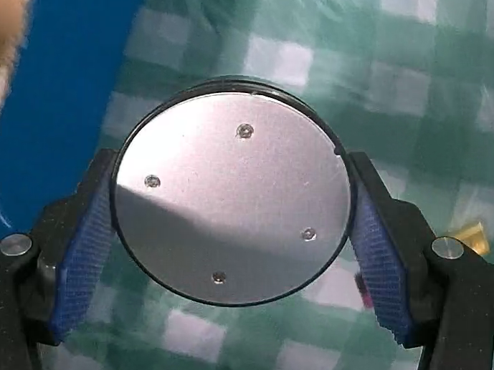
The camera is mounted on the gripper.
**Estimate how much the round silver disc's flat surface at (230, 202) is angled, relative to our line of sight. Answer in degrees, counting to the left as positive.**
3

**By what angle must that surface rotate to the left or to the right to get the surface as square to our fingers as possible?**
turn it to the right by 3 deg

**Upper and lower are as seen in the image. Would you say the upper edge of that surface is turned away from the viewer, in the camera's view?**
no

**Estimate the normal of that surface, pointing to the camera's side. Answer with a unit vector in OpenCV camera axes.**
[-0.01, 0.28, -0.96]

